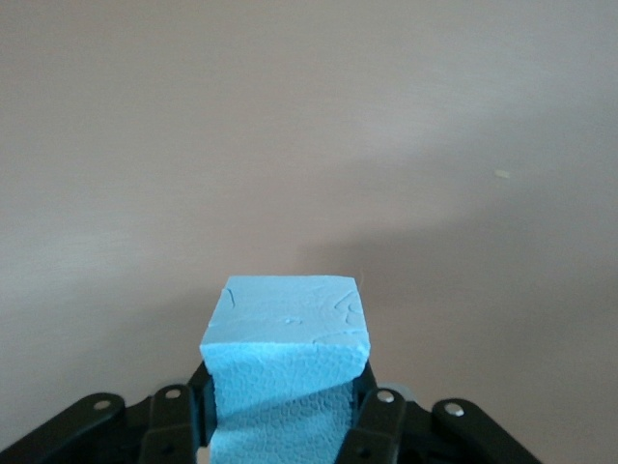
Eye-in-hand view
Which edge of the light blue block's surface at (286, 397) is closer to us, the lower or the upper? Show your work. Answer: Normal (right, down, forward): x=0.02, y=0.23, z=-0.97
Result: Upper
